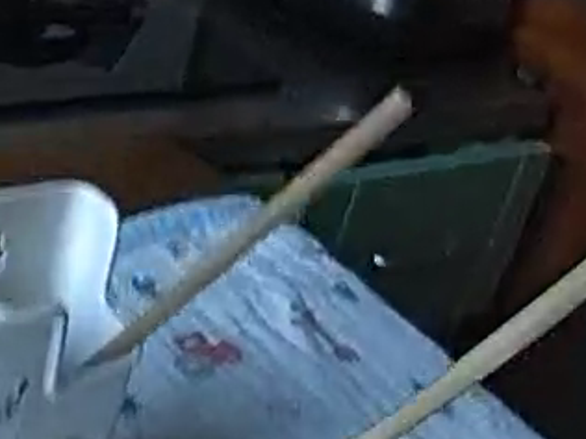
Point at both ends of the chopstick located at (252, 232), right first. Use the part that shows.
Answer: (409, 93) and (92, 367)
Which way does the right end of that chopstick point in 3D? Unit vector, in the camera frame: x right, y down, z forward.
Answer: [0.70, -0.58, -0.42]
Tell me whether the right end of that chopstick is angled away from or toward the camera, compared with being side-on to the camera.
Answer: Toward the camera
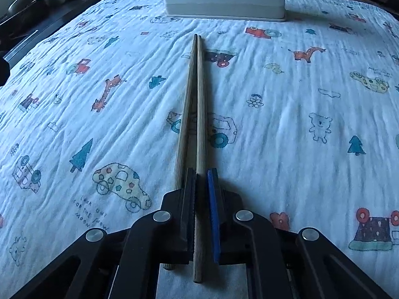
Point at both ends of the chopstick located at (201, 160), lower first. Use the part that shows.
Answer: (200, 283) and (200, 36)
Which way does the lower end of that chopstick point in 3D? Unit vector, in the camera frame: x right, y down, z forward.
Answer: [0.00, 0.84, -0.54]
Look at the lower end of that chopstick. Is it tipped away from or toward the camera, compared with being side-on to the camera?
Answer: Toward the camera
